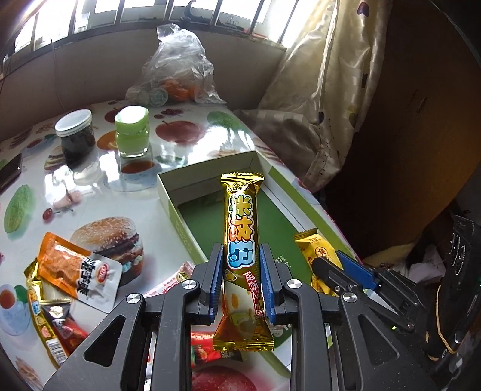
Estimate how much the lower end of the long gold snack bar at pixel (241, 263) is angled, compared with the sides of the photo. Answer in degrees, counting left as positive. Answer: -1
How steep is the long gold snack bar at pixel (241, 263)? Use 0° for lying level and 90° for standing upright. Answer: 8 degrees
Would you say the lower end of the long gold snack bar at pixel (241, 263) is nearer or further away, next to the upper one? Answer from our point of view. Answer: nearer
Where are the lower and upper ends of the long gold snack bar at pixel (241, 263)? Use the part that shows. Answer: (243, 351) and (239, 172)
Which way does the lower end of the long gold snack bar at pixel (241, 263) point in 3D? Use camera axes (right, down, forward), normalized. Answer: [0.02, 0.83, -0.55]
